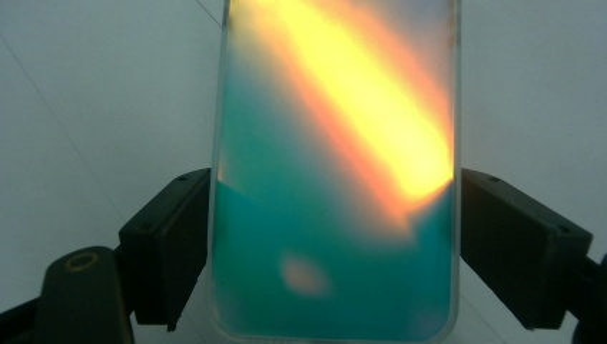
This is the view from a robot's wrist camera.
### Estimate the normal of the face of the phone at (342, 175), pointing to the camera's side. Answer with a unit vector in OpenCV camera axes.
x=-0.02, y=-0.08, z=-1.00

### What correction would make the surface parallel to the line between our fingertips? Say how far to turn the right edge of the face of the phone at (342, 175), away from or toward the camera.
Turn it away from the camera by 1°.

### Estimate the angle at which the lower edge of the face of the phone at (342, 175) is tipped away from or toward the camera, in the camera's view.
Toward by 4°.

